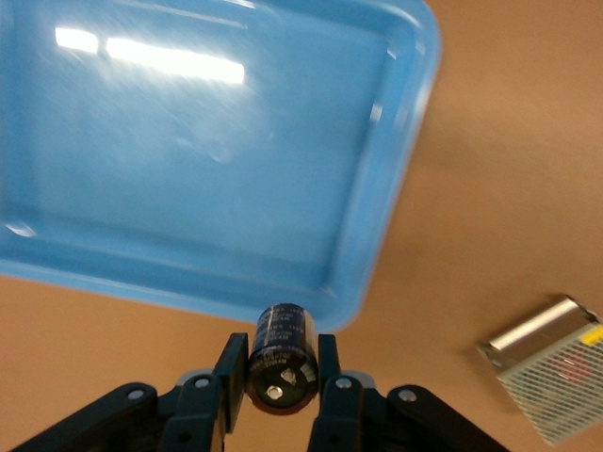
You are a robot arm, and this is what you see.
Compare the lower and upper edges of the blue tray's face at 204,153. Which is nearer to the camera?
Upper.
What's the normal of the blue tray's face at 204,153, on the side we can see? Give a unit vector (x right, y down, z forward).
(0.01, 0.32, -0.95)
